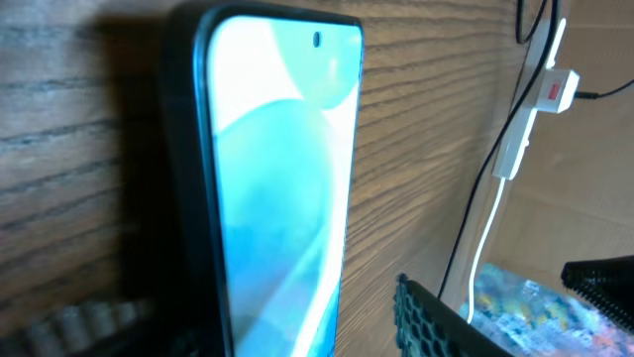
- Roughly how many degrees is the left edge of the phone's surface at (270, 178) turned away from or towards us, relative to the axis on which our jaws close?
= 56 degrees towards us.
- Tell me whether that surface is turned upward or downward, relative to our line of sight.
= Downward.
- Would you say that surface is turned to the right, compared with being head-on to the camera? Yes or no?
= Yes.
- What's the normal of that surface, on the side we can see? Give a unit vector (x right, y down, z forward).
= (0.82, 0.26, -0.51)
